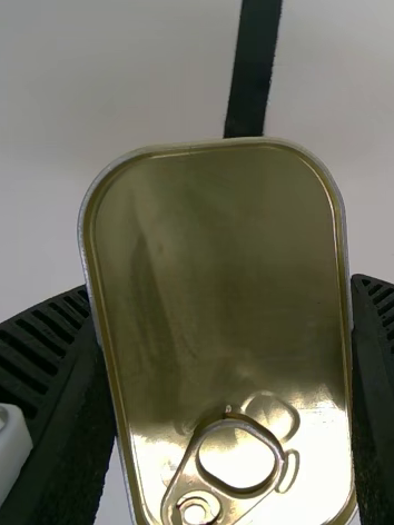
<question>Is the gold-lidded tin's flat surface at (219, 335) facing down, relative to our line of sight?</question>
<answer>yes</answer>
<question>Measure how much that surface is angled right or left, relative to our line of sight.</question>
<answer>1° left</answer>
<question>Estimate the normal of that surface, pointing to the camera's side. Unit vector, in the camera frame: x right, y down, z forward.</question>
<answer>x=-0.06, y=0.08, z=-0.99</answer>
